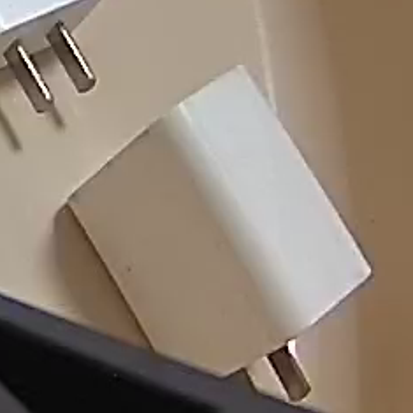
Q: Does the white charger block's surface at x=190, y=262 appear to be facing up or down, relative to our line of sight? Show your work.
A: Normal (right, down, forward): (-0.59, 0.31, -0.74)
Result: down
